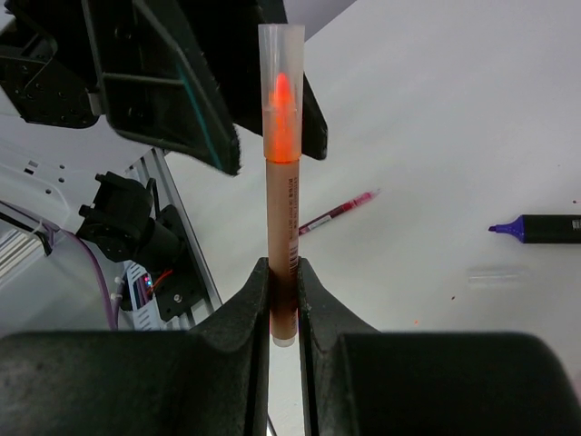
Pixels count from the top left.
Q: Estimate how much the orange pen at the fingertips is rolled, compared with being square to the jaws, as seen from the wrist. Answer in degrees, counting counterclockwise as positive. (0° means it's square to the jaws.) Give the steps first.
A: Ends: upper [281, 24]; lower [283, 345]
Axis, lower to upper (right, down, forward): [0.00, -0.92, -0.40]
Fingers: [-0.01, -0.76, 0.65]
Result: 0
